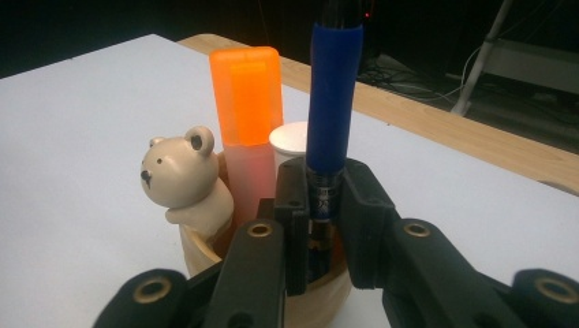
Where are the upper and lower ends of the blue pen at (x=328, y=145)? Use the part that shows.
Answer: (x=335, y=0) and (x=321, y=282)
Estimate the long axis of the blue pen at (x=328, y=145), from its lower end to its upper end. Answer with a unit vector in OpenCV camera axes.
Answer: x=-0.03, y=-0.84, z=-0.54
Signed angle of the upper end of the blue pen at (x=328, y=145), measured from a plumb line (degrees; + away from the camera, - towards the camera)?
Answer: 8
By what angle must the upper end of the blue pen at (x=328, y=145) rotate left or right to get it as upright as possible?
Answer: turn it right by 4 degrees
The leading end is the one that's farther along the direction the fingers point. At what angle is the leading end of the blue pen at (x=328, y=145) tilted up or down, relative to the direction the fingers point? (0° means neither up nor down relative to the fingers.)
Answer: down by 75 degrees
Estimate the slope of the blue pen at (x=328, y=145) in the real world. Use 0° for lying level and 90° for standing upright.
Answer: 81 degrees
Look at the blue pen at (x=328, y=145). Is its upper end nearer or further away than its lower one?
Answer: nearer
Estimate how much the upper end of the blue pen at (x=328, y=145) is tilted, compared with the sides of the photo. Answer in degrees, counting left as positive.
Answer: -3
